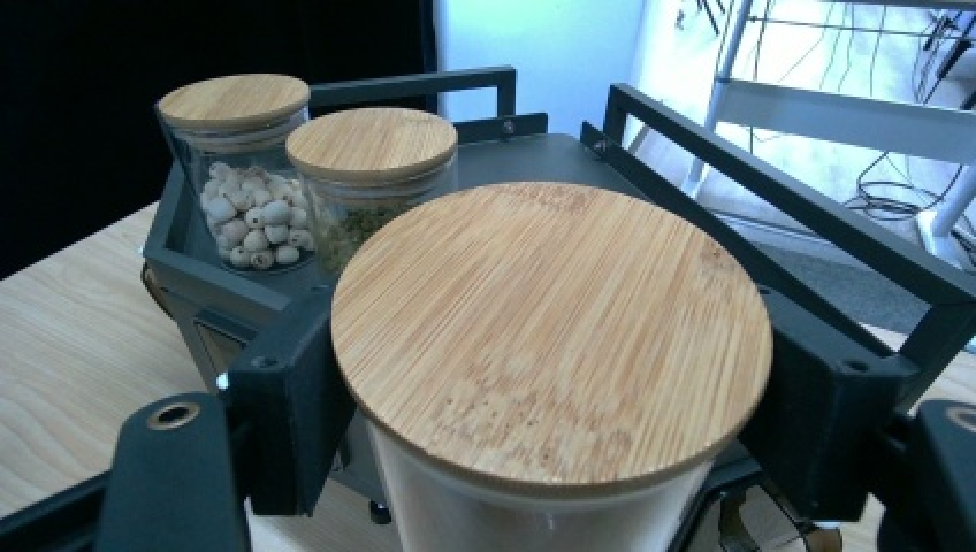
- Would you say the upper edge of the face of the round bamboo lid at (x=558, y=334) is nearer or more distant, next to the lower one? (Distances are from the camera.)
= more distant
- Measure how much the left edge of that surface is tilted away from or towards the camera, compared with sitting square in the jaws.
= away by 1°
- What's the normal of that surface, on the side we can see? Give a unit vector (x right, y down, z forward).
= (0.00, -0.73, -0.68)
